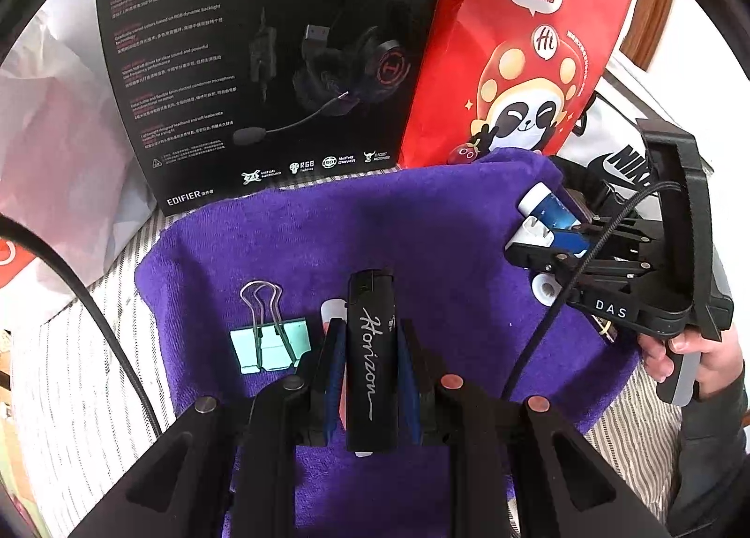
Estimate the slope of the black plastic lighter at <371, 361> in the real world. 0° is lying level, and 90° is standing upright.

6 degrees

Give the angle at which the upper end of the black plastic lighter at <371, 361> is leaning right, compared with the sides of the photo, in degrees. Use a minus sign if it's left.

0

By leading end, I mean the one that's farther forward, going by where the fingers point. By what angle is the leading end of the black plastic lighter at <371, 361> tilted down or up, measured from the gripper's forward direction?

48 degrees up

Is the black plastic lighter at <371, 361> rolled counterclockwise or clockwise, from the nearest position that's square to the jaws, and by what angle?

1 degree clockwise

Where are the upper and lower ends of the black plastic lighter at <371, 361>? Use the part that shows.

<372, 269> and <371, 452>

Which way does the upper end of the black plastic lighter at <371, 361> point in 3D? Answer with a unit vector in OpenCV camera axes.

x=0.00, y=-0.92, z=0.39

